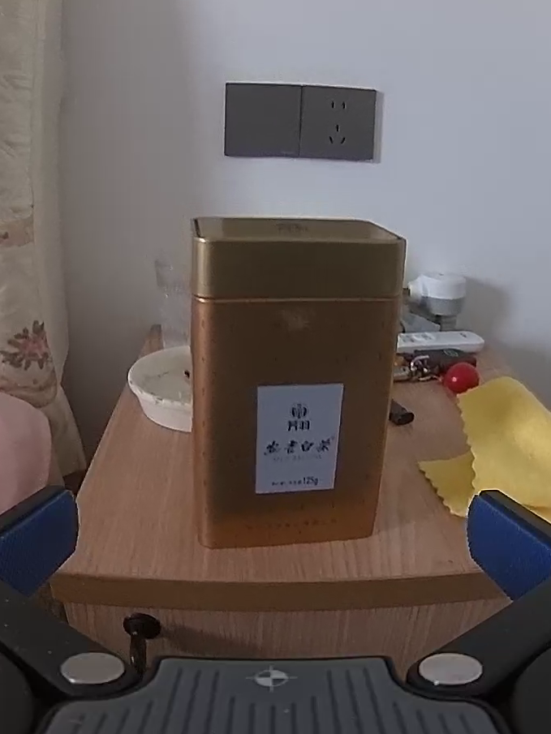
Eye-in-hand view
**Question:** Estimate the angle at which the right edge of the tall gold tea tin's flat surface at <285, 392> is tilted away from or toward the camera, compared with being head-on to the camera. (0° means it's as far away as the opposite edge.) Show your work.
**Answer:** Normal (right, down, forward): [0.19, 0.37, -0.91]
Result: 13° away

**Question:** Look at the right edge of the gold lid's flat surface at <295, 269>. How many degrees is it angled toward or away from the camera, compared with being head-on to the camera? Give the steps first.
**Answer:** Normal (right, down, forward): [0.18, 0.33, -0.93]
Result: 12° away

